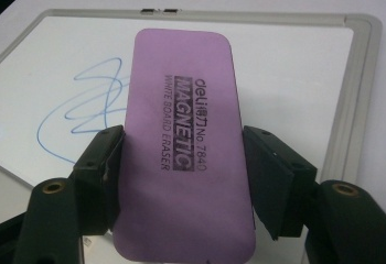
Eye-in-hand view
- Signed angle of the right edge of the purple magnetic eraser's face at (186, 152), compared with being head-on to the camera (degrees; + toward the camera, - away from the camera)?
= -7
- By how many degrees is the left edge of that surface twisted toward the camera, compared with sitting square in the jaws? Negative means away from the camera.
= 0
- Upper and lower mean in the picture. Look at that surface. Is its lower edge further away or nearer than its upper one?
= nearer
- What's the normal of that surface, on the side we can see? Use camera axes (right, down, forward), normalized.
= (0.14, -0.40, -0.90)
